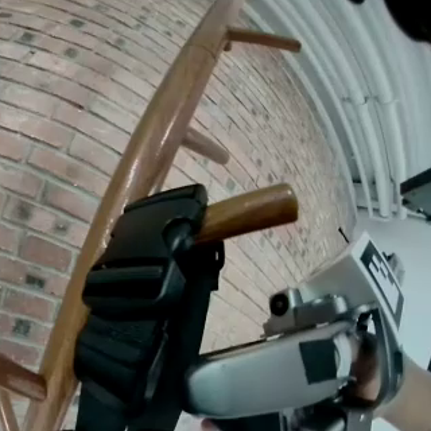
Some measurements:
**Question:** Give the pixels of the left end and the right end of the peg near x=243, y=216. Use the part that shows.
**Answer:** x=192, y=234 and x=297, y=199

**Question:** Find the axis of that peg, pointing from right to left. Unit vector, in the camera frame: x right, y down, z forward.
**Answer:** x=-0.93, y=0.35, z=0.09

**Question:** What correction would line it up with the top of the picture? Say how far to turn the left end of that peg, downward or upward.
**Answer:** turn it upward by 18 degrees

